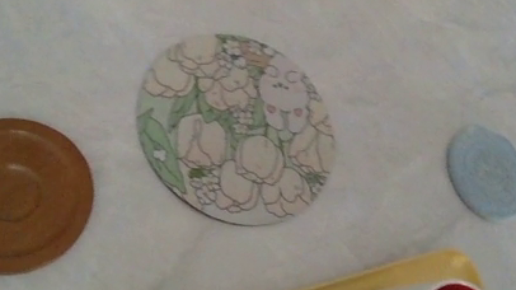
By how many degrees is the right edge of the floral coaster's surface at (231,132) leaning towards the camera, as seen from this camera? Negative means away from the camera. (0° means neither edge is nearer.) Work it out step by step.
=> Normal (right, down, forward): [0.42, -0.35, -0.84]
Result: -24
